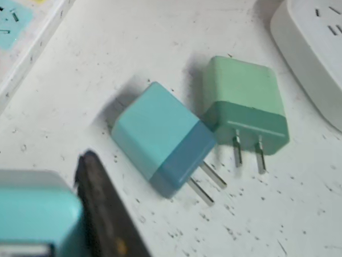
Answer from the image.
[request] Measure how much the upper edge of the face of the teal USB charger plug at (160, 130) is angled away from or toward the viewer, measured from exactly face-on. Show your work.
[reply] Normal (right, down, forward): (0.25, -0.40, -0.88)
Result: away from the viewer by 24 degrees
